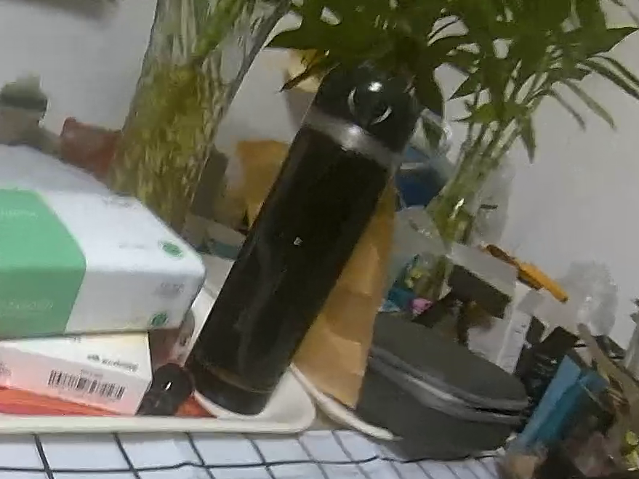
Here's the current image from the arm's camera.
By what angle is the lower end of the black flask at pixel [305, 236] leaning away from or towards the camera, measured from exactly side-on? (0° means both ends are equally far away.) 7° away from the camera
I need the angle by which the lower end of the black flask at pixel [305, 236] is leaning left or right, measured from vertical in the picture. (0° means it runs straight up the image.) 27° left
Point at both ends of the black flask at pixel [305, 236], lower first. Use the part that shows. [215, 403] and [387, 70]
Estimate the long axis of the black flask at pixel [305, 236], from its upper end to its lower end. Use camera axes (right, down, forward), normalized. [-0.48, 0.87, 0.10]
